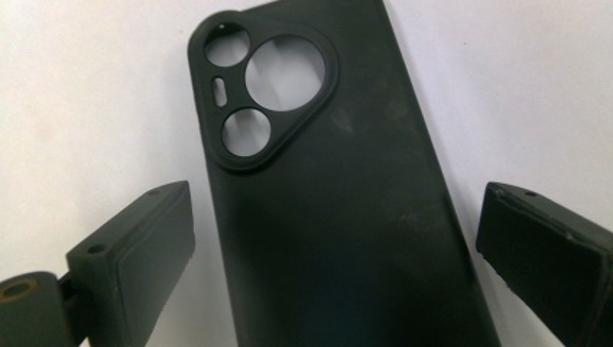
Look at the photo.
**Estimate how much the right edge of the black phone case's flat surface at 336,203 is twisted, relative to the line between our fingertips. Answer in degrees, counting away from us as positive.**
-10

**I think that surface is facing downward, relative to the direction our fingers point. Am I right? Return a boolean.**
false

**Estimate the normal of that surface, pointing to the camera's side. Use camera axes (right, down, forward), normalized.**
x=-0.17, y=-0.16, z=-0.97

